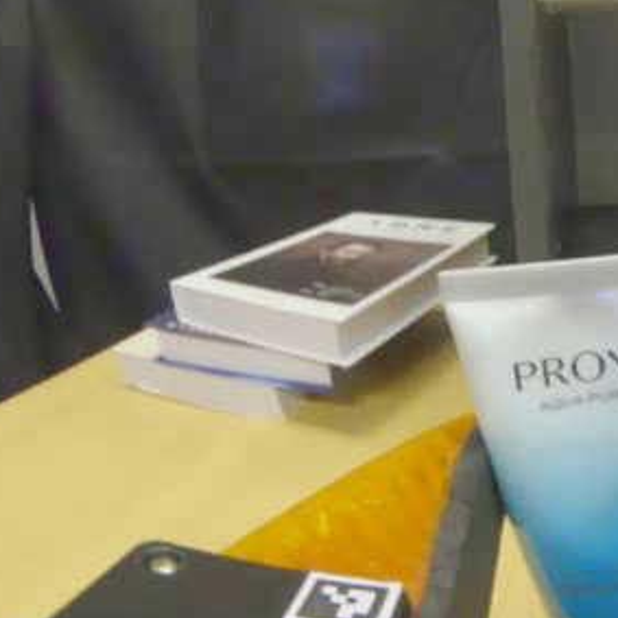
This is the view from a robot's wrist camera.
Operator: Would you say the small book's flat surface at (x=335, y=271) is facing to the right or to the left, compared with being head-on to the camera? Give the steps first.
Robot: Normal (right, down, forward): x=-0.11, y=-0.91, z=-0.39
Result: To the left.
